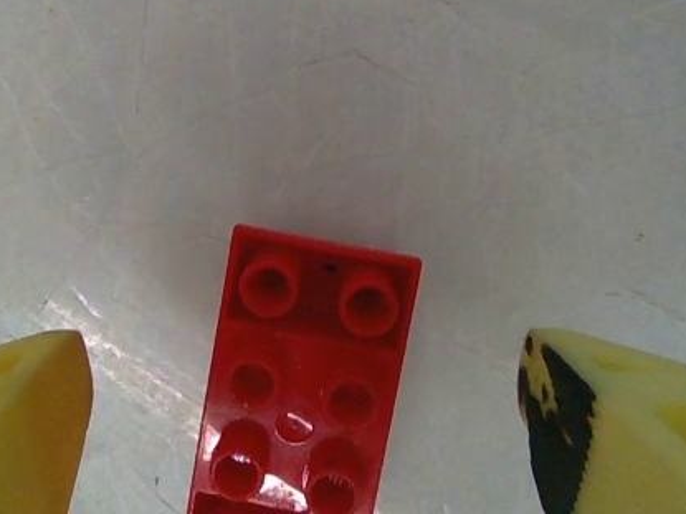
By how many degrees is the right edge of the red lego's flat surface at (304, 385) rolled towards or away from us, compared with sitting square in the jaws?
towards us by 4°
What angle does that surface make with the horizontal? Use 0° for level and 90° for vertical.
3°
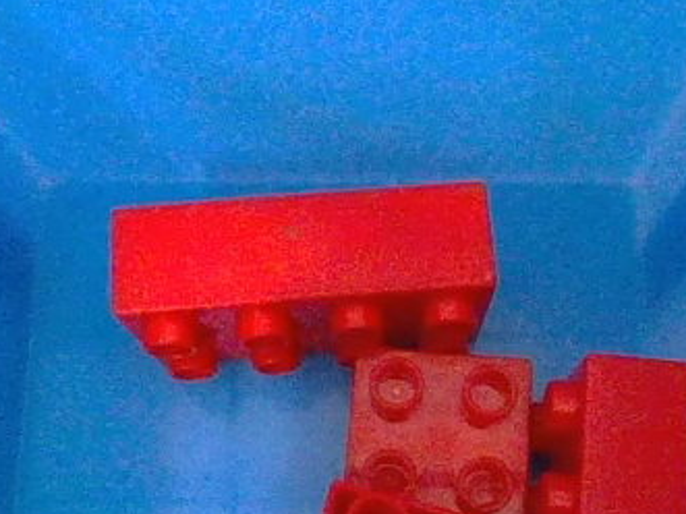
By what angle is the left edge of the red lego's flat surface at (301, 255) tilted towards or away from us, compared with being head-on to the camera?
away from us by 6°
